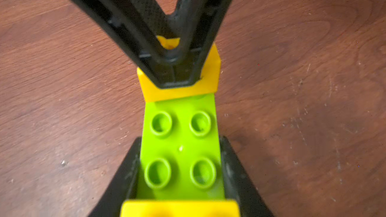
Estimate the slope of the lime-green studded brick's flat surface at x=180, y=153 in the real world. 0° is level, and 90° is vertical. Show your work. Normal (right, down, forward): x=0.04, y=-0.25, z=-0.97
Up: x=-0.03, y=-0.36, z=-0.93
Result: 8°
